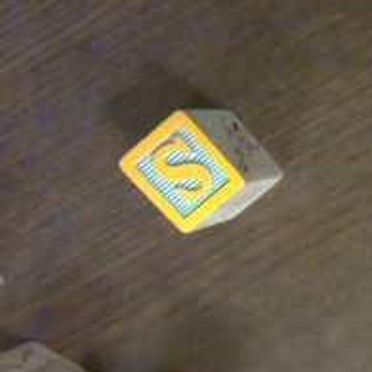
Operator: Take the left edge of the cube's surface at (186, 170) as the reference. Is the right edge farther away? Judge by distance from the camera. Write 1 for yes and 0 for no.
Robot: 0
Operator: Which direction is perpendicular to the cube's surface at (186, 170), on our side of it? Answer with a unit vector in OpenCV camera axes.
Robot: [-0.47, 0.10, -0.88]
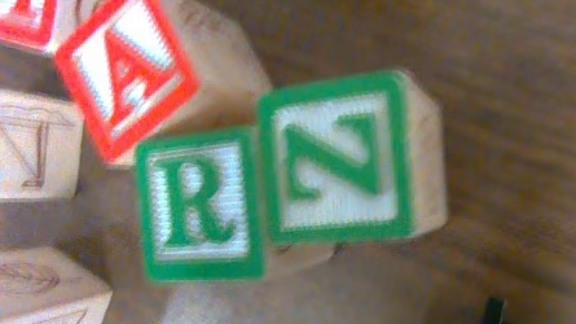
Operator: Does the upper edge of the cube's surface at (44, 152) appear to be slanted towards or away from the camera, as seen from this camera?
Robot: Towards.
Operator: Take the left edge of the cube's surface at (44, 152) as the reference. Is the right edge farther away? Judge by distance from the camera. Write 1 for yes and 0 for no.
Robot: 1
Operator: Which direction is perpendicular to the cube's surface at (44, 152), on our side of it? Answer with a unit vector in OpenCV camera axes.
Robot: [0.84, 0.15, -0.52]
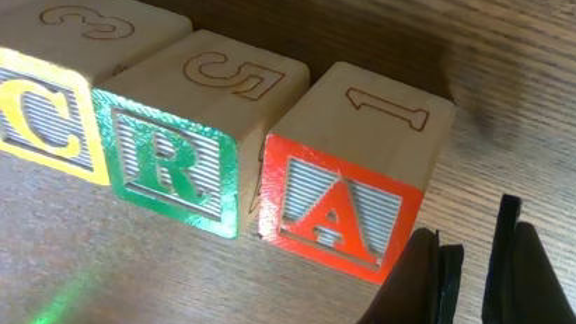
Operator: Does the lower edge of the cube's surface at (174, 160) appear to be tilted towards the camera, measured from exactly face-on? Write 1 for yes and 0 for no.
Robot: 0
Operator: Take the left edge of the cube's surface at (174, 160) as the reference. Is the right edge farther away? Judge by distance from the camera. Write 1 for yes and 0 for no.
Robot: 0
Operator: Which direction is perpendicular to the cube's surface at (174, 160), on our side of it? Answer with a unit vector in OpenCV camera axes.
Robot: [-0.46, 0.59, -0.66]
